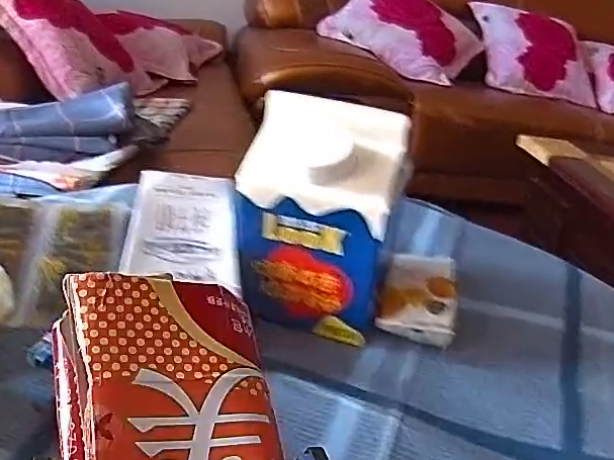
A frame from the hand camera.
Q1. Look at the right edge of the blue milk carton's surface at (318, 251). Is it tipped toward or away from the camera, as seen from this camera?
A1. Toward the camera

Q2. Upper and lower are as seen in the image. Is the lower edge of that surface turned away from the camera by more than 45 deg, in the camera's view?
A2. No

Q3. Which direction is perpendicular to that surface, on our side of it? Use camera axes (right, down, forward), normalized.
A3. [-0.25, 0.36, -0.90]

